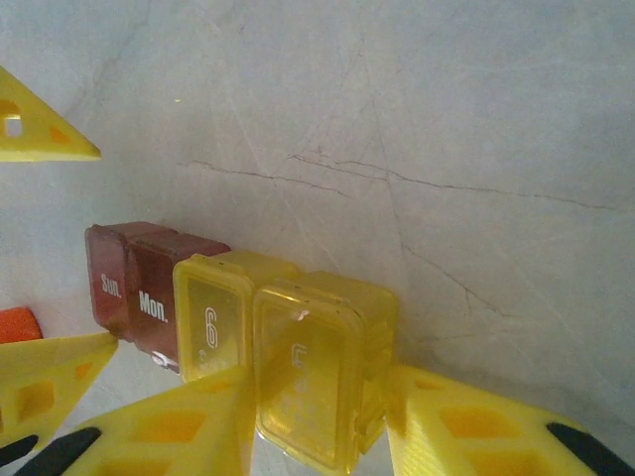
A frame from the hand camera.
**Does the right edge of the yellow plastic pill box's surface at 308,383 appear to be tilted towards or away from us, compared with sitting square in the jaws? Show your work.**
Normal (right, down, forward): (-0.53, 0.15, -0.84)
Line between the fingertips: (1.00, -0.01, 0.00)
Result: Towards us

